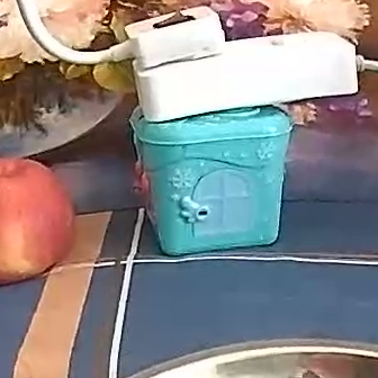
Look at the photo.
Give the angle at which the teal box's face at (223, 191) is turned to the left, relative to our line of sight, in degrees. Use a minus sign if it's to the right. -14
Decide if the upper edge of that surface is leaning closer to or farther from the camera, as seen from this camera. Closer to the camera
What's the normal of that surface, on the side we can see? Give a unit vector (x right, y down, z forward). x=0.19, y=0.41, z=-0.89
